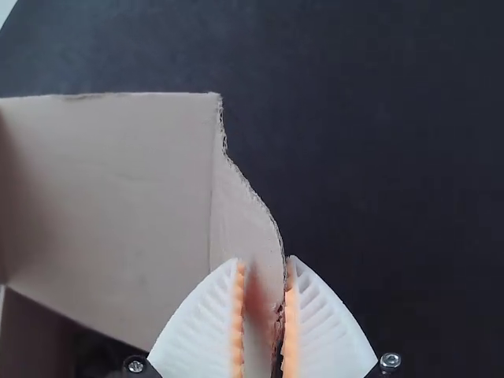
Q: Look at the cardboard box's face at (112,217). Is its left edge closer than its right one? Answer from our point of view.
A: nope
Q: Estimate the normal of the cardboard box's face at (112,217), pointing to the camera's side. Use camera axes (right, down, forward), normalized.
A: [-0.36, 0.04, -0.93]
